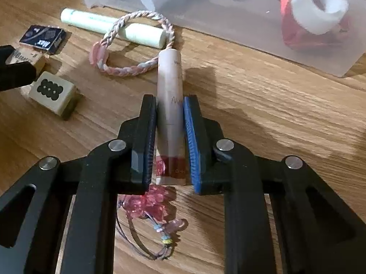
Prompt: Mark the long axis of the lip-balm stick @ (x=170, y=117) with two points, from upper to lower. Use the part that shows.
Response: (x=168, y=48) and (x=171, y=184)

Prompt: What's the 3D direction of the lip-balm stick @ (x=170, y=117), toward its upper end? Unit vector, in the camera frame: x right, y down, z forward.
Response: x=-0.04, y=-0.97, z=0.24

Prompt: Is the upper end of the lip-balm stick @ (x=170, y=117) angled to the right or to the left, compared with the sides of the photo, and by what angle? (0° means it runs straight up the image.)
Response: left by 1 degree

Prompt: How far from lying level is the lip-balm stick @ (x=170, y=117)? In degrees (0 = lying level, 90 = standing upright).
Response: 3 degrees

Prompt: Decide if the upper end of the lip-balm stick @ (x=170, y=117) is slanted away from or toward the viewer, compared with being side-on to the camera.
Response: away

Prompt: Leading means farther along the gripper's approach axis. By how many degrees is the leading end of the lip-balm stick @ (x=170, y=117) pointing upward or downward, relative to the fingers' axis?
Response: up by 38 degrees

